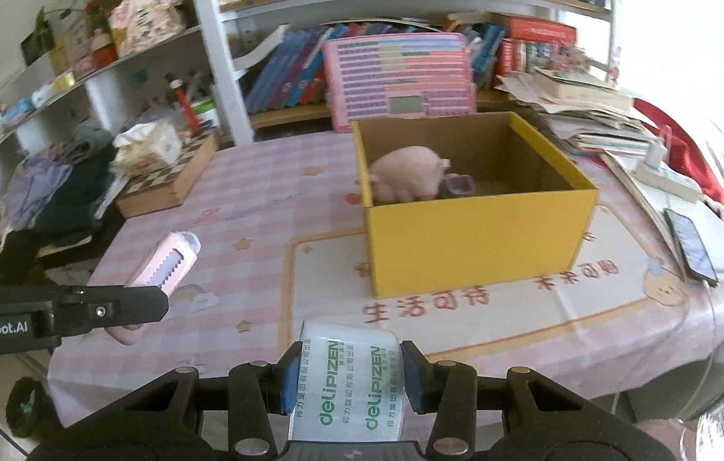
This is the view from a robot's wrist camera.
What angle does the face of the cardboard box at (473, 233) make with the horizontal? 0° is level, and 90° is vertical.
89°

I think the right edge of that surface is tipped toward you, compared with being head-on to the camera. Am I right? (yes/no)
no

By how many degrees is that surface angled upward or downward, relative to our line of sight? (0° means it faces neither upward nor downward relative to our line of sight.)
down by 43°

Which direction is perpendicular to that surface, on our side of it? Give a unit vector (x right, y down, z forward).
x=0.08, y=0.64, z=-0.77

